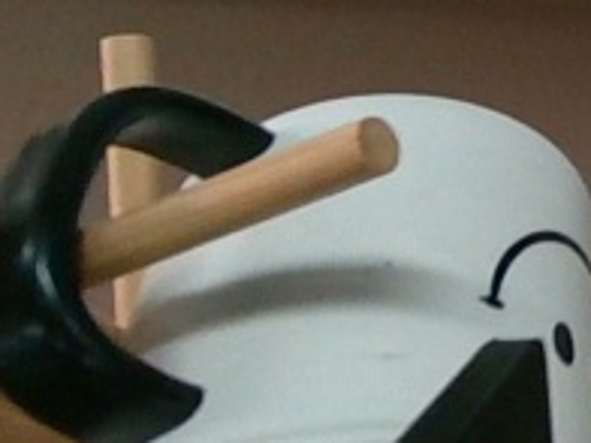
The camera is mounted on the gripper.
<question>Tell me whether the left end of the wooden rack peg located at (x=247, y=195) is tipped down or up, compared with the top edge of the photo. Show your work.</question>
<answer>Ends: left (x=76, y=264); right (x=394, y=136)
Result: down</answer>
